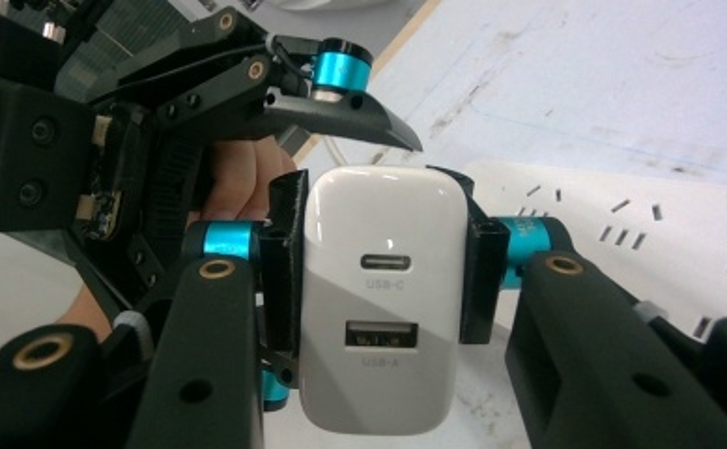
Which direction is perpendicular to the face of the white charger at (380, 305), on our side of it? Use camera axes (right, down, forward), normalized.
(0.03, 0.07, -1.00)

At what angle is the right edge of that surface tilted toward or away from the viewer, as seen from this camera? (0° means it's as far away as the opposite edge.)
away from the viewer by 4°

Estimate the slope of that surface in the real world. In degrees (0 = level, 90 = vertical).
59°

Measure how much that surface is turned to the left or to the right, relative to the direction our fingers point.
to the left by 3°

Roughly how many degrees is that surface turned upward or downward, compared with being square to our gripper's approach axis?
upward by 14°

